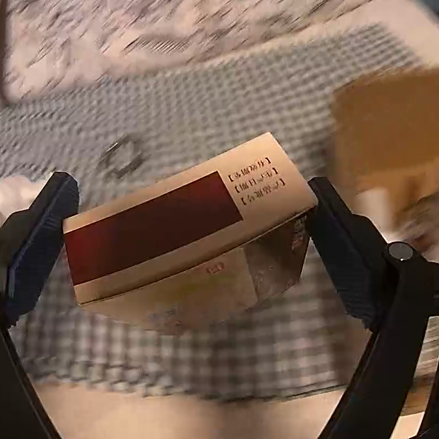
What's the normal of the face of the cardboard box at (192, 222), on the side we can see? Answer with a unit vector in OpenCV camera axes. [-0.09, -0.39, -0.92]
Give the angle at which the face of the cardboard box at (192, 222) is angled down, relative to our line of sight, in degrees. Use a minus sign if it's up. -23
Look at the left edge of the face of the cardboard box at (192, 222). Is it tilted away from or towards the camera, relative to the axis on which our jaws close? Away
